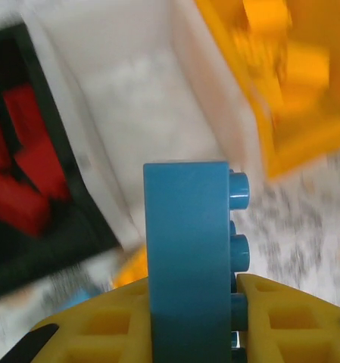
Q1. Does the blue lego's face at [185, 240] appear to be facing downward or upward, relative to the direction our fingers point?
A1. Up.

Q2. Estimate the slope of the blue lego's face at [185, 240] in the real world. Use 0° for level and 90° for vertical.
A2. 18 degrees.

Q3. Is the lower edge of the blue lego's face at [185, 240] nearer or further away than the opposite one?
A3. Further away.

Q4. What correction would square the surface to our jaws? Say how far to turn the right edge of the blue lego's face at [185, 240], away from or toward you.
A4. Turn it toward me by 5 degrees.

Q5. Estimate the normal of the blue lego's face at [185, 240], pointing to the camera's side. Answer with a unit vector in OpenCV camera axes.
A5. (-0.01, 0.08, -1.00)

